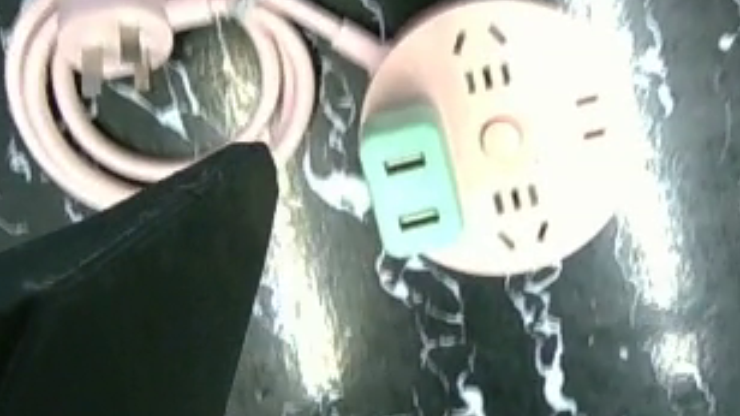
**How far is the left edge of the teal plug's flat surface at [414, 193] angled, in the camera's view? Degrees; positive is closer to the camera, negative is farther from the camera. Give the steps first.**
Normal (right, down, forward): [-0.07, 0.29, -0.96]
Result: -2

